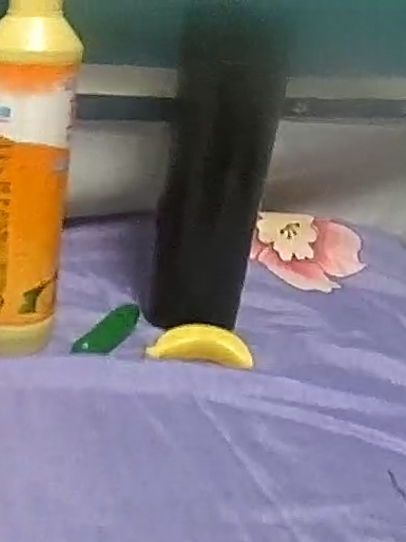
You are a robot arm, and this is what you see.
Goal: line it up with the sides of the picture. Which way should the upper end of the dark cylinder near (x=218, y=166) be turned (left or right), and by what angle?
Turn it left by 9°.
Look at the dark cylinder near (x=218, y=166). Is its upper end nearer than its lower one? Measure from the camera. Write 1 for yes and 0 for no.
1
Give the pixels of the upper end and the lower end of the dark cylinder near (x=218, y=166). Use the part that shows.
(x=243, y=3) and (x=193, y=332)
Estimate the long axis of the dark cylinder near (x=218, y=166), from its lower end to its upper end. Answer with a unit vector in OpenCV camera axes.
x=0.14, y=-0.92, z=-0.36
